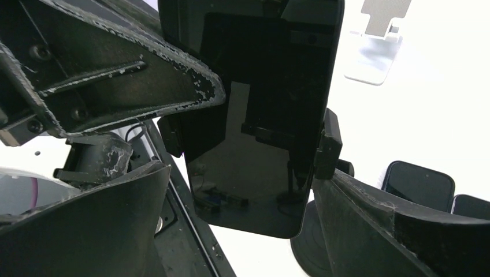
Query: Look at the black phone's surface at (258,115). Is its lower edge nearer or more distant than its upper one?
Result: More distant.
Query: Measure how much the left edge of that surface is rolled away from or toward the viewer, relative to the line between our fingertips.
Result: Away by 13°.
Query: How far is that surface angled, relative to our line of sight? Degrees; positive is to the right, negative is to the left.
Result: -11
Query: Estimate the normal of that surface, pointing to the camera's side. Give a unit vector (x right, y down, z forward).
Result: [-0.22, 0.51, -0.83]
